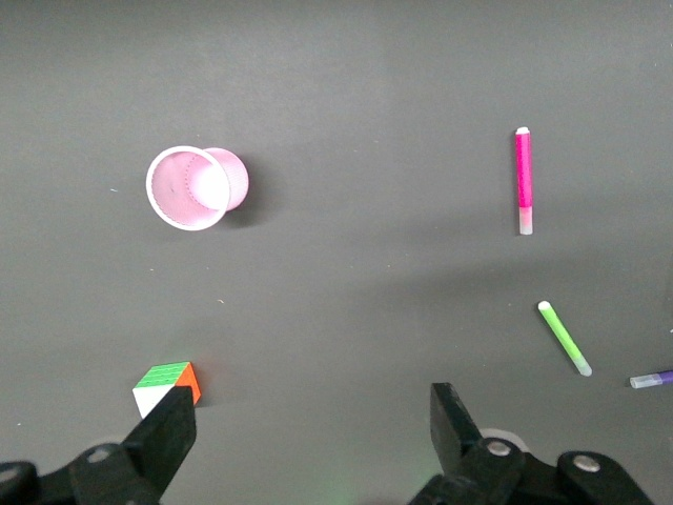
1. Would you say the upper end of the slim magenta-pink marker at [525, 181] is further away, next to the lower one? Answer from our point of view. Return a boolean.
False
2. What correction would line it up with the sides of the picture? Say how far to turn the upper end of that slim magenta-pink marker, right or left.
Turn it 3° right.
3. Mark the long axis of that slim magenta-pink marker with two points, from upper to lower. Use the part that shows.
[522, 127] and [527, 234]
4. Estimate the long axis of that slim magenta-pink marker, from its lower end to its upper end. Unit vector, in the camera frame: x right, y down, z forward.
[-0.18, -0.95, -0.27]
